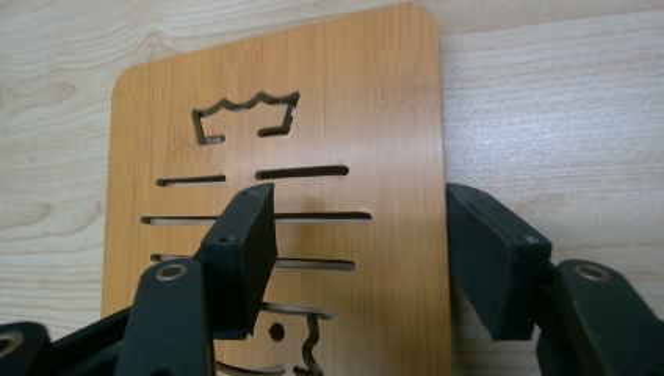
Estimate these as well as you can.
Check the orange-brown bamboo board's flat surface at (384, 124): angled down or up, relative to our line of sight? Up.
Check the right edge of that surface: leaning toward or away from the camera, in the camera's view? Toward.
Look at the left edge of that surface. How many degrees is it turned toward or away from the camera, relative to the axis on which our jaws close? 20° away.
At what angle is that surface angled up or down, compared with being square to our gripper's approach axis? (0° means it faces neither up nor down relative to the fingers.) 24° up.
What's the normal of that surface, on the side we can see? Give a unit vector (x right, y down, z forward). [-0.34, -0.10, -0.94]
